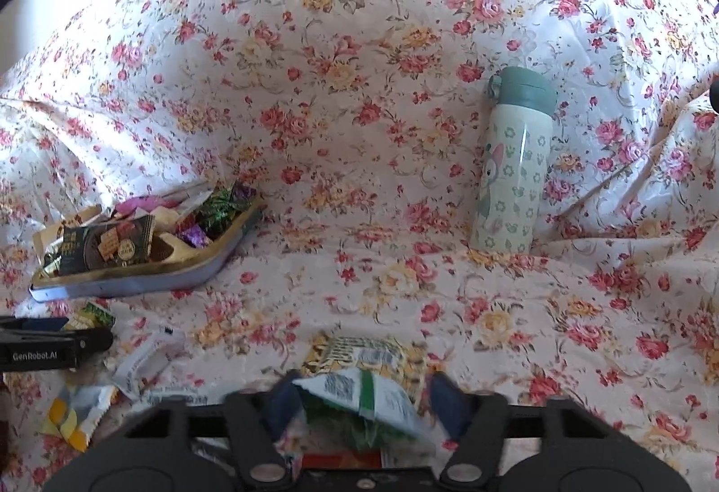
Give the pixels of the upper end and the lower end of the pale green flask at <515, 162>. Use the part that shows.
<527, 68> and <495, 255>
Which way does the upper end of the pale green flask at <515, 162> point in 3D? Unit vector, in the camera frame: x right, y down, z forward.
x=0.11, y=-0.95, z=-0.28
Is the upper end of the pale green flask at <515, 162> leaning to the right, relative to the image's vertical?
Yes.
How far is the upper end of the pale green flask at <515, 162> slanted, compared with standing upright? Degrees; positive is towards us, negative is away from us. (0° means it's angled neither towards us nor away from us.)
-15
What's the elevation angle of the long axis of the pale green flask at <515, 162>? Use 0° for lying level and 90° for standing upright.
75 degrees.
